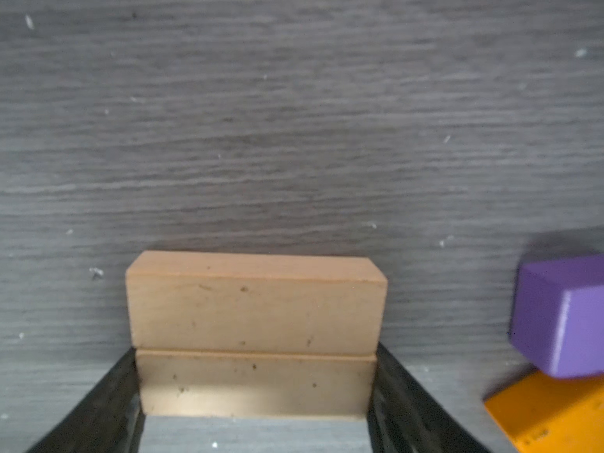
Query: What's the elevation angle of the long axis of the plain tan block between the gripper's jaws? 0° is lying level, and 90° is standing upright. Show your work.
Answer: Ends: right (x=390, y=313); left (x=121, y=301)
Axis, left to right (right, down, forward): [0.98, 0.03, 0.20]
Up: [0.18, 0.32, -0.93]
Result: 0 degrees.
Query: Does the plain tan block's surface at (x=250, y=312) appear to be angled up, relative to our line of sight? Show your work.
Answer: Normal (right, down, forward): [0.18, 0.31, -0.93]
Result: No.
